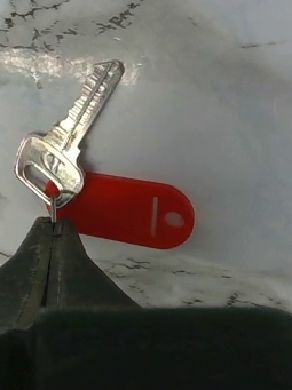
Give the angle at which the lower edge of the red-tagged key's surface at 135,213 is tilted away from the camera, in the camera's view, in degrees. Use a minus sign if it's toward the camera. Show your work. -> Normal (right, down, forward): [-0.22, 0.50, -0.84]
Result: 33
